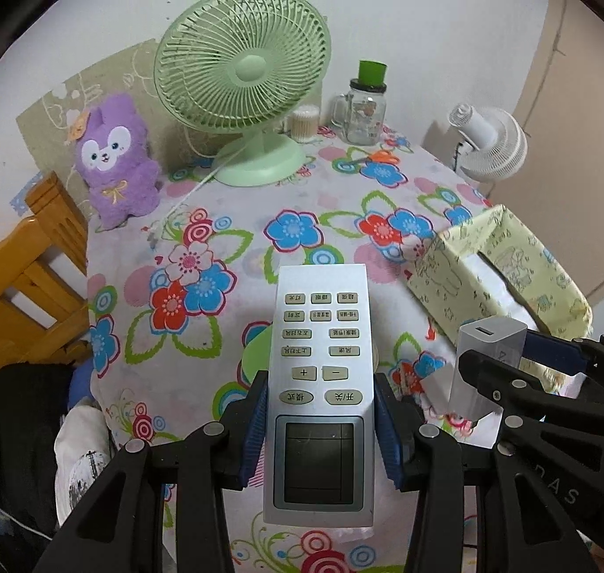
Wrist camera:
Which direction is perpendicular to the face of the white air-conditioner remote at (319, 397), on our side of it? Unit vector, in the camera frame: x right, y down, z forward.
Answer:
(-0.11, -0.51, -0.85)
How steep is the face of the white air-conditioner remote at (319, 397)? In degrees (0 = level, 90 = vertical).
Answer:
6 degrees
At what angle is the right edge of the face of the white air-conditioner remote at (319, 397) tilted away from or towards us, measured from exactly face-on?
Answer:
towards us by 3 degrees
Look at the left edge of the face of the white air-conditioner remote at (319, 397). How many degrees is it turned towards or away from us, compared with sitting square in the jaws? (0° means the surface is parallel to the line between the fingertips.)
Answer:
away from us by 4 degrees
